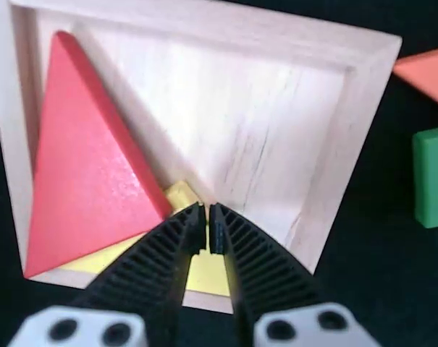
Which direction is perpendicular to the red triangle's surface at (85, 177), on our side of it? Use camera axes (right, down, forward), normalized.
[-0.12, 0.39, -0.91]

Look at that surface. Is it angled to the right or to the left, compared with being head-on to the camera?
left

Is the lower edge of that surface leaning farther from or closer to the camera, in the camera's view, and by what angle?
farther by 27°

